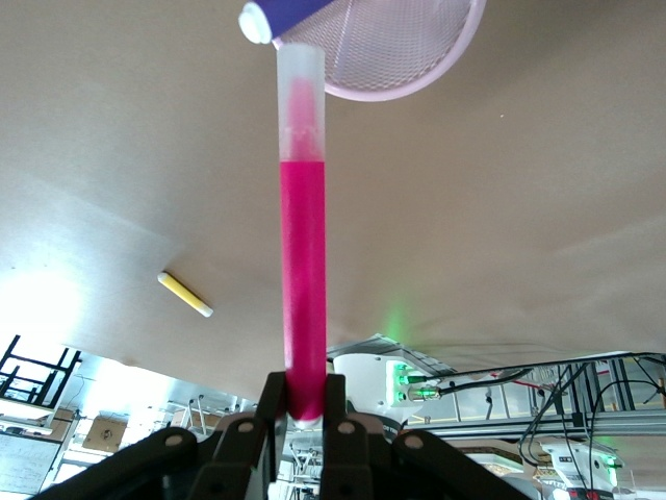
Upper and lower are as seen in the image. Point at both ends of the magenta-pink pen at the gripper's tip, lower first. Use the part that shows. column 308, row 426 and column 300, row 44
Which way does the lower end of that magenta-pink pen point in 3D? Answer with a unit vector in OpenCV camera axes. x=0.01, y=0.98, z=0.19
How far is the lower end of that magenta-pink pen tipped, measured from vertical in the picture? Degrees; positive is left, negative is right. -1
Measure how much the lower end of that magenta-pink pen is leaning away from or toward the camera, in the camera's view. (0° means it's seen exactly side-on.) away from the camera by 11°
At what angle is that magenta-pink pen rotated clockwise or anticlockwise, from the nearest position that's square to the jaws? 0°
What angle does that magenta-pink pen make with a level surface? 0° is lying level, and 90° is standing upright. 46°
